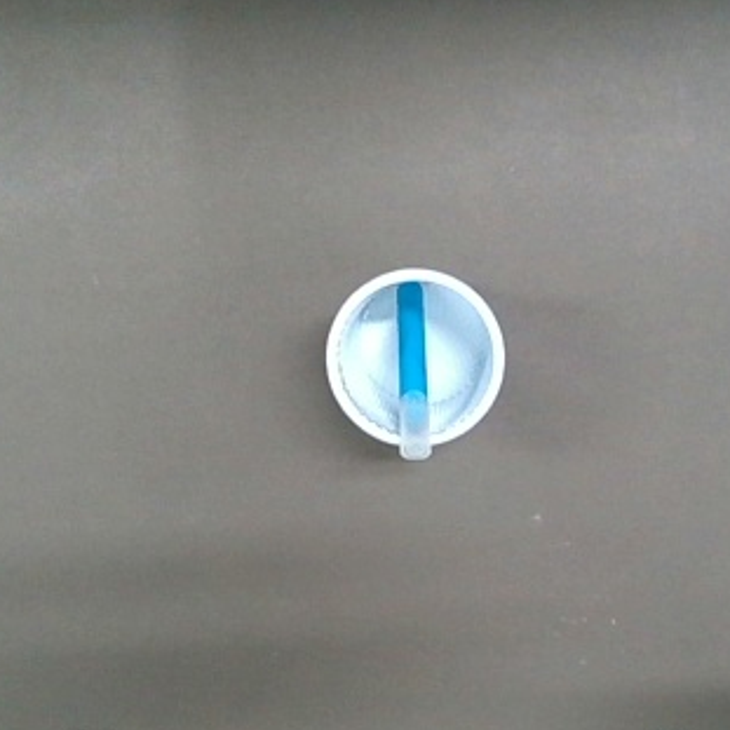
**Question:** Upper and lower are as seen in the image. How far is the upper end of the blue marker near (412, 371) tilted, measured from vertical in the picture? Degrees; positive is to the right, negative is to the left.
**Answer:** -2

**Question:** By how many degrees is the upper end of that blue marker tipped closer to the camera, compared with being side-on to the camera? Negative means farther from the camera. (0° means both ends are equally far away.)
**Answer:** -26

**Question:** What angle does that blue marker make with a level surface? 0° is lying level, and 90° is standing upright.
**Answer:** 32 degrees

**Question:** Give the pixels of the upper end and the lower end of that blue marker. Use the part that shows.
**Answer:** (408, 282) and (415, 459)

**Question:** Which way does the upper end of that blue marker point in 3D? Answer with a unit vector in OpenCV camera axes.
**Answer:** [-0.01, -0.90, 0.44]

